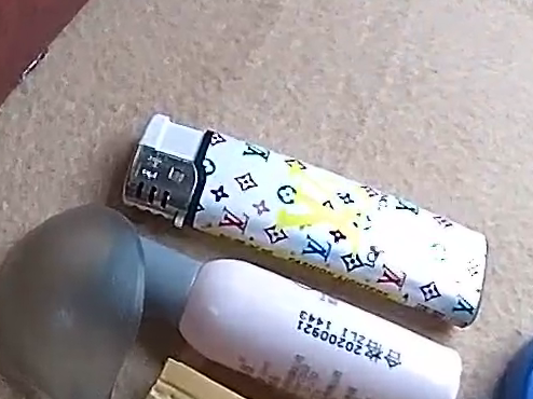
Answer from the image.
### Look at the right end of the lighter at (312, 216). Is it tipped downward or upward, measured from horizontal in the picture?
downward

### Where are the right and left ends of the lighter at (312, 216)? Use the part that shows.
(487, 287) and (132, 155)

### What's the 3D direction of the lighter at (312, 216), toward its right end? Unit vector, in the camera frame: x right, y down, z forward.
(0.95, 0.32, 0.01)

